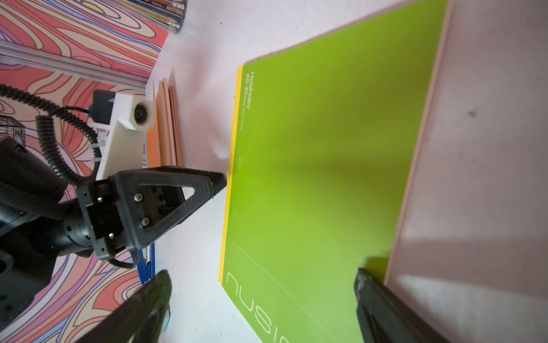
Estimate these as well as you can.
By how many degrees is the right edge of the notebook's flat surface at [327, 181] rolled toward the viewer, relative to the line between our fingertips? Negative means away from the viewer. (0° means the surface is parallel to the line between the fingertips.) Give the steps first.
Normal (right, down, forward): [-0.74, 0.01, -0.67]
Line between the fingertips: [1.00, 0.01, 0.03]
Result: 50
